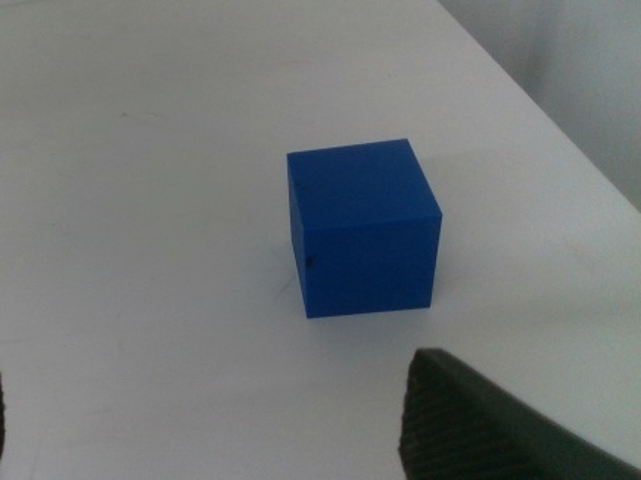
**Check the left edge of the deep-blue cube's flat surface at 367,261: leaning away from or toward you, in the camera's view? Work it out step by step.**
Normal (right, down, forward): [0.14, 0.68, -0.72]
Result: Toward.

